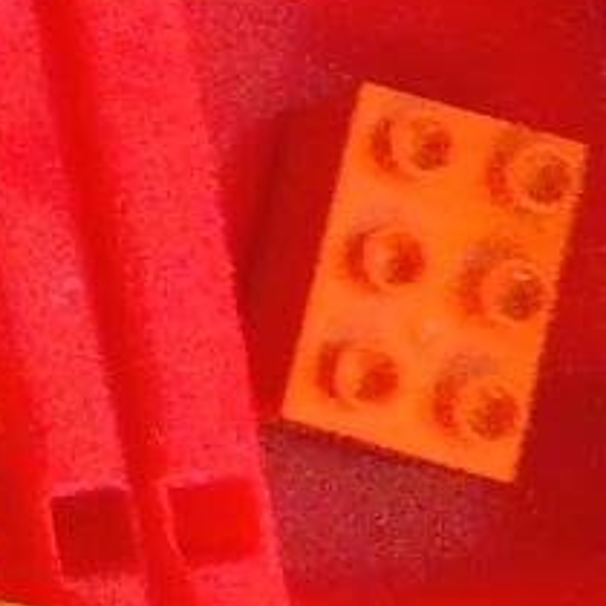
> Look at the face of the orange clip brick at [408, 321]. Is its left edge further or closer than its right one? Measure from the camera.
Closer.
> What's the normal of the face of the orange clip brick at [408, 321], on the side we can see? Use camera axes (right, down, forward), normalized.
x=0.40, y=-0.06, z=-0.91
